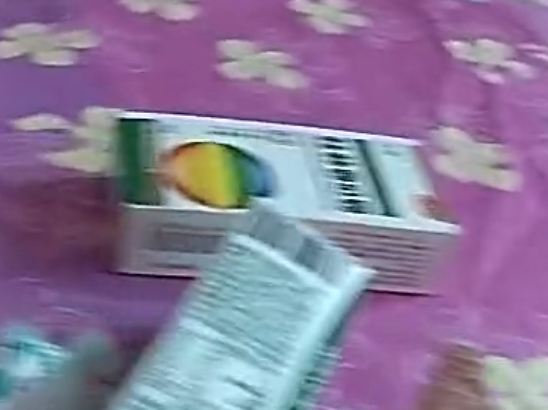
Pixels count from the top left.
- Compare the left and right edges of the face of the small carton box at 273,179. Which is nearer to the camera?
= The left edge
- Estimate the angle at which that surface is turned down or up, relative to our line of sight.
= 54 deg up
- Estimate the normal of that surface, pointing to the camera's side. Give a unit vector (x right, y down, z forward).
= (0.22, -0.77, -0.60)
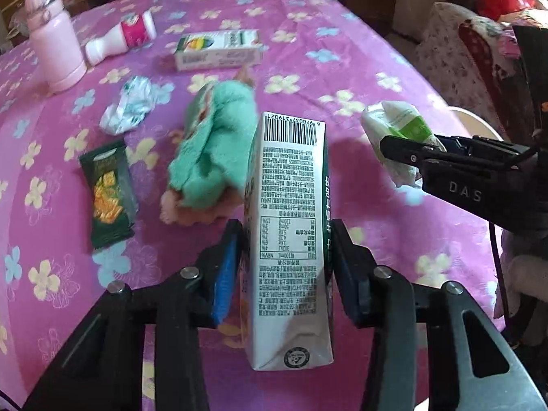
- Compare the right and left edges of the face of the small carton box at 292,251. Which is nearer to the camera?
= The left edge
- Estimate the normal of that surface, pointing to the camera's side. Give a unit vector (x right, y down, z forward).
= (0.16, -0.24, -0.96)
